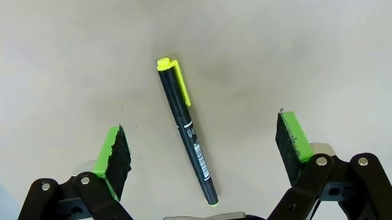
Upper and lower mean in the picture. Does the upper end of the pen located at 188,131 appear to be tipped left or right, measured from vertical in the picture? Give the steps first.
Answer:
Ends: upper 165,57; lower 212,206
Result: left
